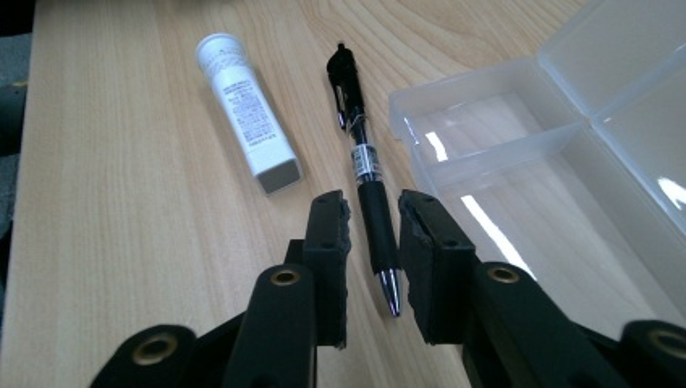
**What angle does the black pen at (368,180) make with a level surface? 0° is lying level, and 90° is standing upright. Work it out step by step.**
Ends: lower (397,316); upper (338,43)
Axis, upper to lower (right, down, forward): (0.15, 0.86, -0.49)
Up: (-0.08, -0.48, -0.87)
Result: 1°.

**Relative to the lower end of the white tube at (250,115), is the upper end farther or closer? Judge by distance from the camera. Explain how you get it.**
Ends: upper (210,34); lower (286,186)
Axis, lower to upper (right, down, forward): (-0.45, -0.79, 0.42)
Result: Farther.

